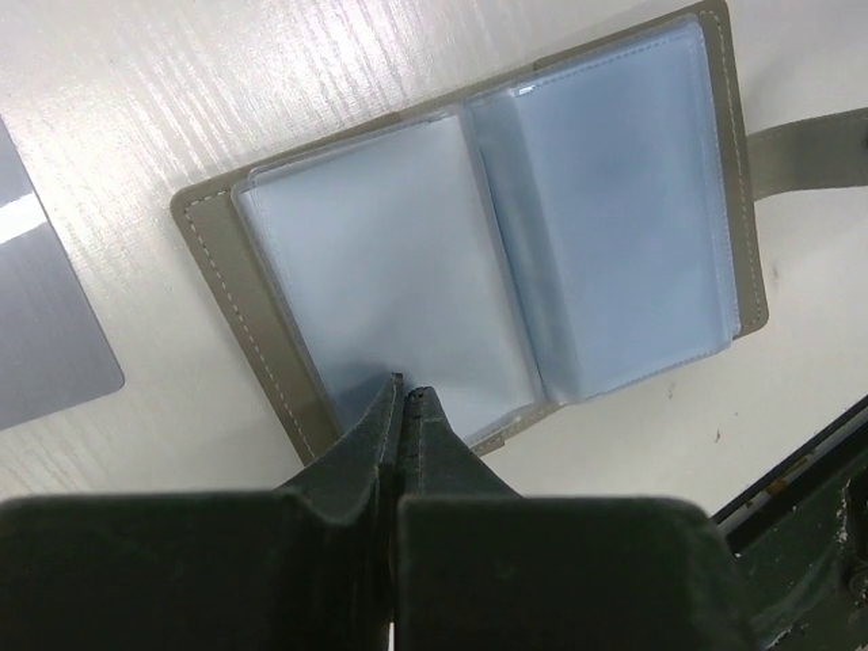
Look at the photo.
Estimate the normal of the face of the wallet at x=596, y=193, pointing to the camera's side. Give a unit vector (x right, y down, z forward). [0.26, 0.24, -0.93]
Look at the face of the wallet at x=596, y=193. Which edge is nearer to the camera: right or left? The left edge.
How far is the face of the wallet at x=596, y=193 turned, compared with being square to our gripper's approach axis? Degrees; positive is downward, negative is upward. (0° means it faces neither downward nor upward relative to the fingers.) -35
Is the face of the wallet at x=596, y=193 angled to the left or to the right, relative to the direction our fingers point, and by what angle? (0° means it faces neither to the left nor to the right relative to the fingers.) 19° to the right.
